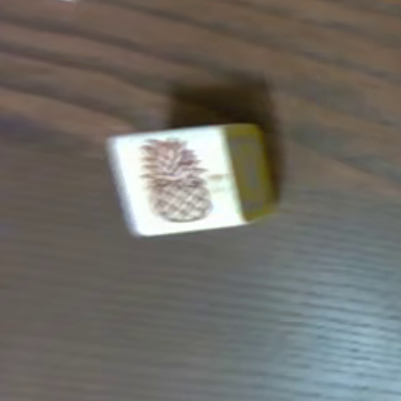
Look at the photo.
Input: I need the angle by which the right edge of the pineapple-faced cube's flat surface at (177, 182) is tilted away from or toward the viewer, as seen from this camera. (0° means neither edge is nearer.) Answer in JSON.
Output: {"direction": "toward", "degrees": 25}
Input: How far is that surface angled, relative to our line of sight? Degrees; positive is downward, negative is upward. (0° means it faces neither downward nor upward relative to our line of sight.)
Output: 8
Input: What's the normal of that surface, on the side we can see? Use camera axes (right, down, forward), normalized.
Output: [-0.40, 0.15, -0.90]
